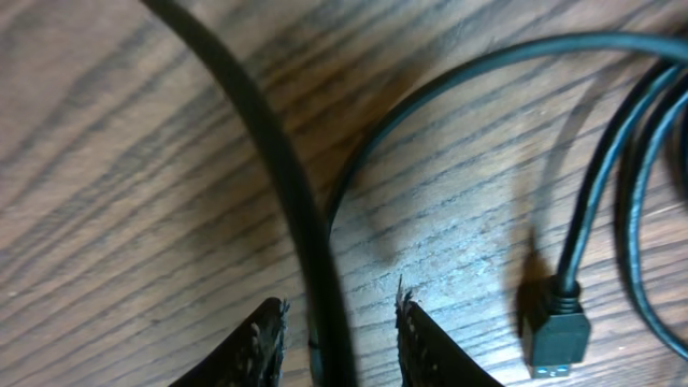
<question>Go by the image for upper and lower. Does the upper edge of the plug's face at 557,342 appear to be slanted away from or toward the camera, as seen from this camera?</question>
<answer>toward</answer>
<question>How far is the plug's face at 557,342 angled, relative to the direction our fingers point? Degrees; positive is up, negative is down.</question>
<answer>-6</answer>
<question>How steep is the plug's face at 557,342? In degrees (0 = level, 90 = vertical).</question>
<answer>10°</answer>
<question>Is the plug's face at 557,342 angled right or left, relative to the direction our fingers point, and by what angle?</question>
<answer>4° left</answer>
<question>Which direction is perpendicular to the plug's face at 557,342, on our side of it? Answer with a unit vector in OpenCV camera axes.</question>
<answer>(-0.08, 0.52, -0.85)</answer>
